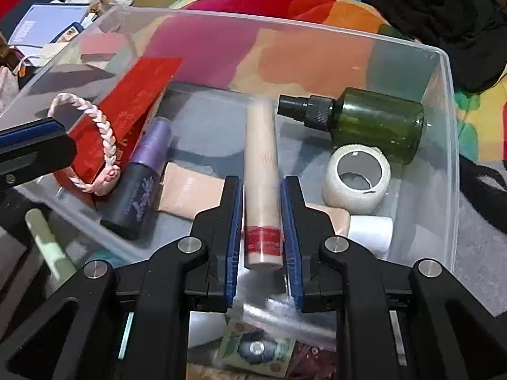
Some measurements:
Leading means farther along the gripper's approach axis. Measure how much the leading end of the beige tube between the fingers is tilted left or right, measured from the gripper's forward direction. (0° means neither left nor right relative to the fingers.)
left by 2 degrees
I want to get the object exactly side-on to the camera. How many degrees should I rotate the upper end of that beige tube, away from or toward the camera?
turn it toward the camera by 35 degrees
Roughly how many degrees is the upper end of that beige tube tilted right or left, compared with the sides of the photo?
left by 2 degrees
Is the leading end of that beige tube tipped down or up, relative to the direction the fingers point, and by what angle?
up by 29 degrees
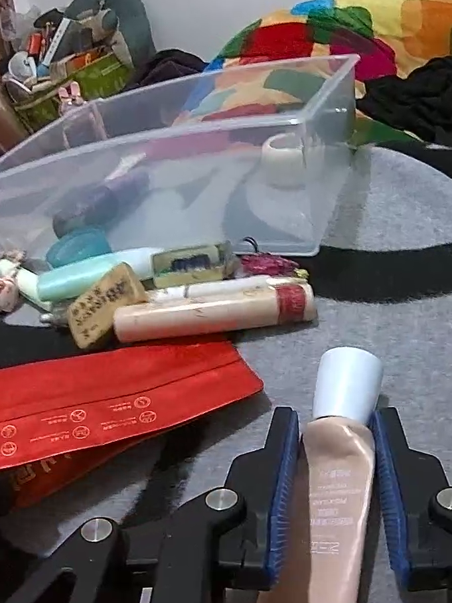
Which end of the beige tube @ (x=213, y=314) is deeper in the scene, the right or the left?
the left end
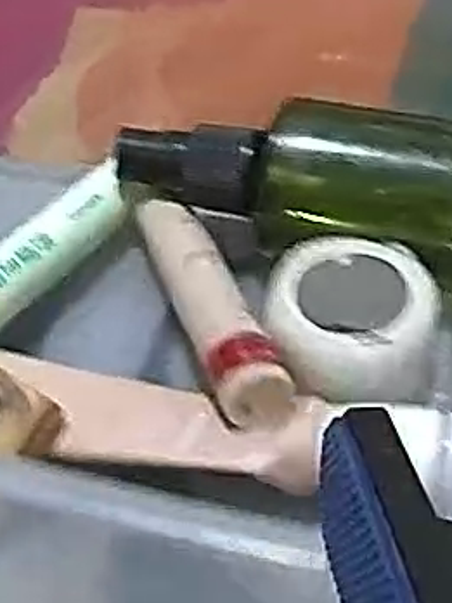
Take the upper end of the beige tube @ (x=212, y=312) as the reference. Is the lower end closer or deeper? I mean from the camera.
closer
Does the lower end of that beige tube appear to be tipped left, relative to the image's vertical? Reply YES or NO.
NO
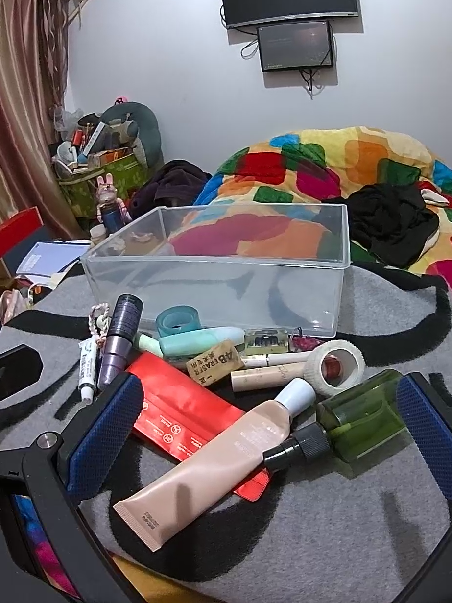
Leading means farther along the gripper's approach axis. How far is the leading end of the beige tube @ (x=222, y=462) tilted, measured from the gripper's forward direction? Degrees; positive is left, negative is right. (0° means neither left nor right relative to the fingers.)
-43
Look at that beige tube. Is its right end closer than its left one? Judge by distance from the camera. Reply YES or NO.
NO
